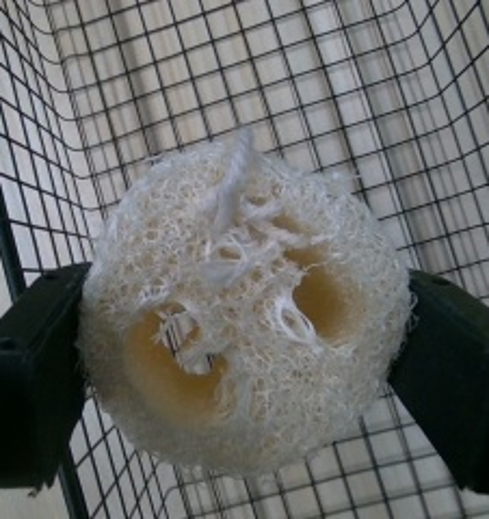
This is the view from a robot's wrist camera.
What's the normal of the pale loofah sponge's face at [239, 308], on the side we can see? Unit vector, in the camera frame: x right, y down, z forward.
(0.08, 0.17, -0.98)
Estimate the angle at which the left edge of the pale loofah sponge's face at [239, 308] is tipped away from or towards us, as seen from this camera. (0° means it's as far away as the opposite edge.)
4 degrees towards.
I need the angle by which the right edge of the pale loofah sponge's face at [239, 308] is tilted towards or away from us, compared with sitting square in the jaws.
2 degrees towards.
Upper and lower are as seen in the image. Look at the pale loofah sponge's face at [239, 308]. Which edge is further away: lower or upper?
Lower.
